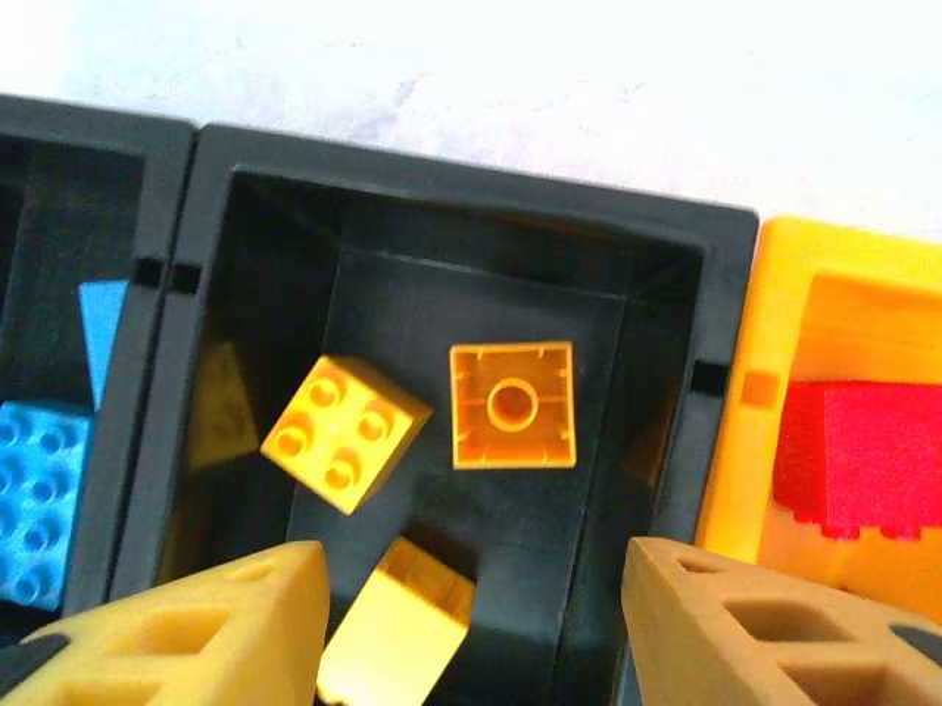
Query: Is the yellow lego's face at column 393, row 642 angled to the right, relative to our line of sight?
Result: No
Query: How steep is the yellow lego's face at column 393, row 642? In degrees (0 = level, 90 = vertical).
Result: 2 degrees
